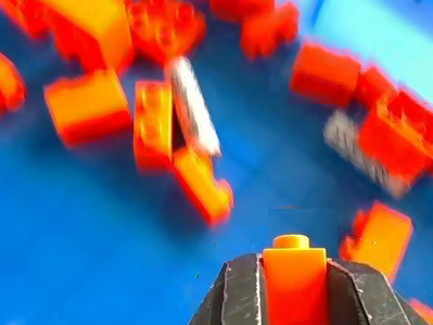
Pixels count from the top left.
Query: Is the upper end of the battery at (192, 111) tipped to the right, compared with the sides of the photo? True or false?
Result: False
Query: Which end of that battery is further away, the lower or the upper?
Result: Upper
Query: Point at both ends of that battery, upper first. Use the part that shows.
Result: (174, 59) and (209, 159)
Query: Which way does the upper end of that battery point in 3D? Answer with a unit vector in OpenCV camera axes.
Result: [-0.30, -0.86, 0.40]
